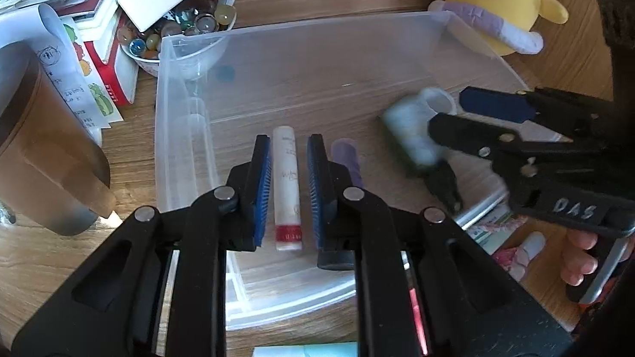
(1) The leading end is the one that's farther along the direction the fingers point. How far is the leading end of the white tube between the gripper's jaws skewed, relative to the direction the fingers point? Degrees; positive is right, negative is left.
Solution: -5
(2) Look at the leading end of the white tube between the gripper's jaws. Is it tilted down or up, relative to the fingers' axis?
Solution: Up.
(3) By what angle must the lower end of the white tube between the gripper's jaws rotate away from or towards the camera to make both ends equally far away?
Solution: Turn it 18 degrees away from the camera.
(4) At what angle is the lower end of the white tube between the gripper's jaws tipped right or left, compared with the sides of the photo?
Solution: 4 degrees right.
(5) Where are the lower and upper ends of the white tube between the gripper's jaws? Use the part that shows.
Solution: 290,250 and 282,126
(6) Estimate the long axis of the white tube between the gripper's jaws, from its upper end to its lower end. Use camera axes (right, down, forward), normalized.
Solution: [0.12, 0.94, -0.31]
